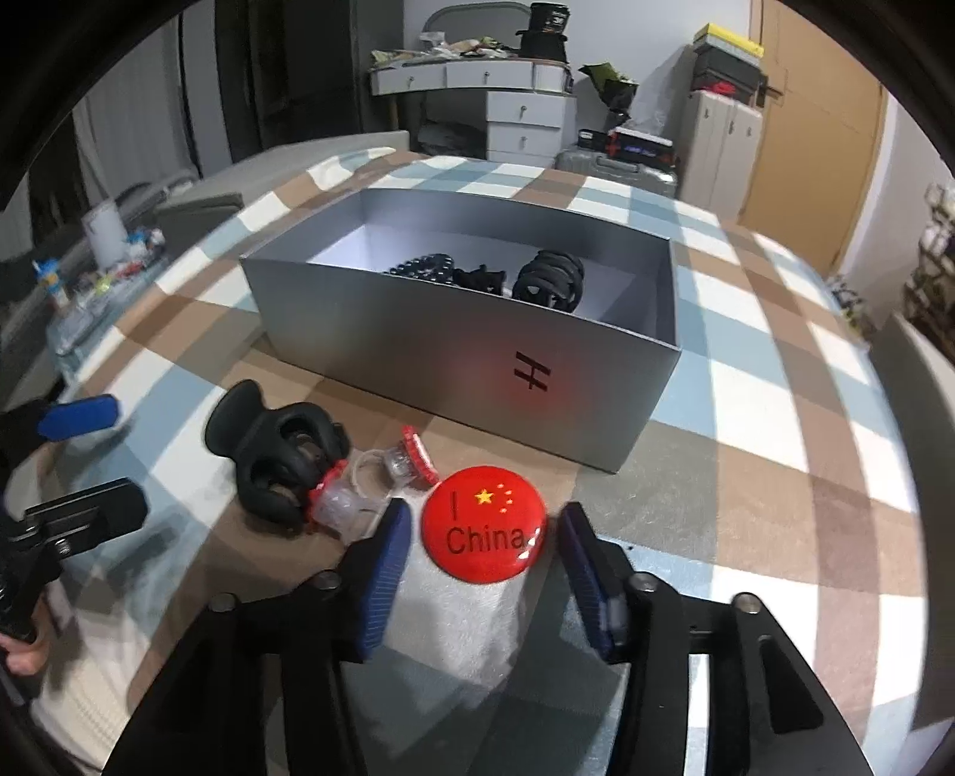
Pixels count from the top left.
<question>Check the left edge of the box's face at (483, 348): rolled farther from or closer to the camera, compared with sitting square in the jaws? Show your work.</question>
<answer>Normal (right, down, forward): x=-0.39, y=0.66, z=-0.64
Line between the fingertips: x=1.00, y=0.00, z=-0.02
Result: farther</answer>
